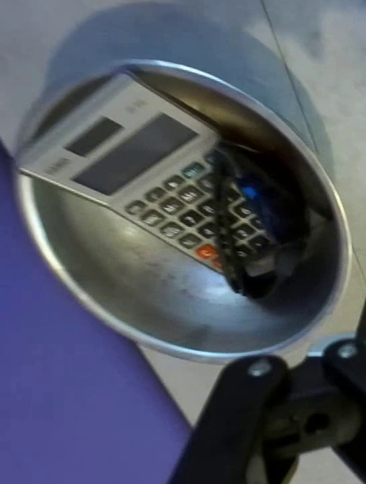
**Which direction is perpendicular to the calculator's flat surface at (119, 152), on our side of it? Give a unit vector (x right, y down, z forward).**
[-0.09, 0.83, -0.55]

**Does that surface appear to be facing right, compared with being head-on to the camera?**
No.

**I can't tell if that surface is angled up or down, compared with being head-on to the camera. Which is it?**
Down.

